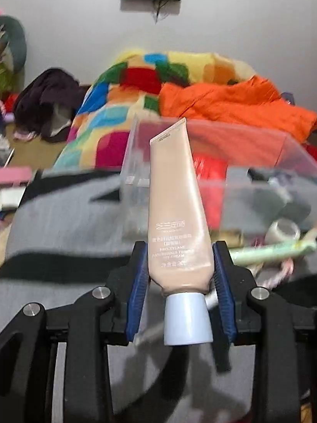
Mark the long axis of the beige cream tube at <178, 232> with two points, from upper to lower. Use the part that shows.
<169, 119> and <187, 344>

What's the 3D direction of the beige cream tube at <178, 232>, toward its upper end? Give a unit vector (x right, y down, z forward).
(-0.02, -0.81, 0.58)

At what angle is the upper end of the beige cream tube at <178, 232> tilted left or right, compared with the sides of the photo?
5° left.

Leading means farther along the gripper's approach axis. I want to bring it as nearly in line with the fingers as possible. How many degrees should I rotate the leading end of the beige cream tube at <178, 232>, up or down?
Turn it 34° down.

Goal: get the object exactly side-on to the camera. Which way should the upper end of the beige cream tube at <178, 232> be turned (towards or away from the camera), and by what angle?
Turn it 39° towards the camera.

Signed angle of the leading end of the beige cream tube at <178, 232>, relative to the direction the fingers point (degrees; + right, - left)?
-5

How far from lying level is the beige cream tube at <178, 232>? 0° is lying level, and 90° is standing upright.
11°.

